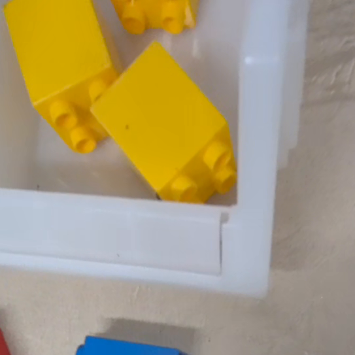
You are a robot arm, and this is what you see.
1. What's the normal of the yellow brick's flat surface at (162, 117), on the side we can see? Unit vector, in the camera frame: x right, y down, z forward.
x=-0.23, y=-0.40, z=-0.89
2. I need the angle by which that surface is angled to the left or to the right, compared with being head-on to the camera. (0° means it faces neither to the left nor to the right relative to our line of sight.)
left by 17°
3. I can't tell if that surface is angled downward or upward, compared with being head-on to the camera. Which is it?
up
